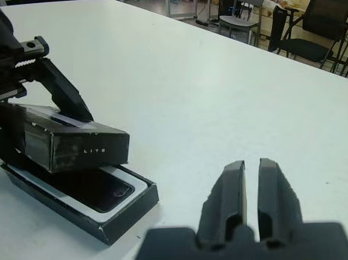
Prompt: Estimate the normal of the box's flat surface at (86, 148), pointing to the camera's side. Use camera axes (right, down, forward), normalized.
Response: x=0.69, y=0.24, z=-0.68

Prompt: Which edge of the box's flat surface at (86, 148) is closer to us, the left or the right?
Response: the left edge

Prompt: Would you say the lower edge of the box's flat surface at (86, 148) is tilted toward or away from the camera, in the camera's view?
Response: away from the camera

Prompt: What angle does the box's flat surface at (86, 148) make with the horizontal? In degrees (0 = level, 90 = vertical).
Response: 82 degrees

